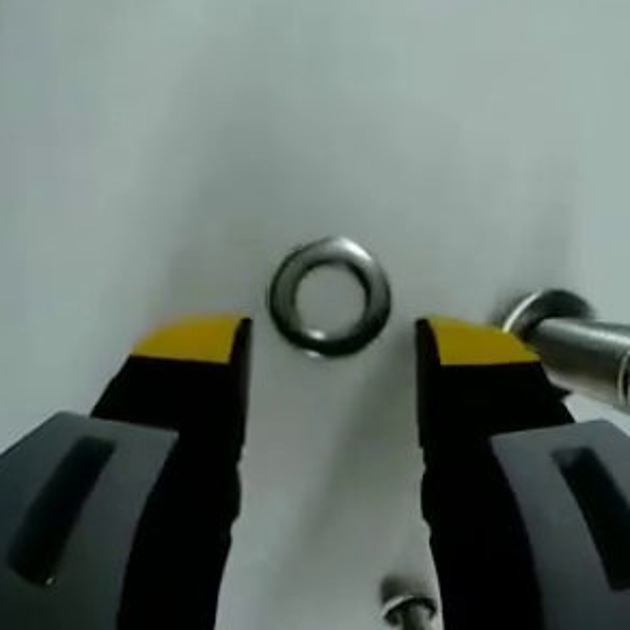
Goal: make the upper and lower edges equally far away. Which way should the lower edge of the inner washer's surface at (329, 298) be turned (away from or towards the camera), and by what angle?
Turn it 4° towards the camera.
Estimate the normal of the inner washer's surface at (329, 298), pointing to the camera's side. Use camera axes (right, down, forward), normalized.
[-0.02, 0.11, -0.99]
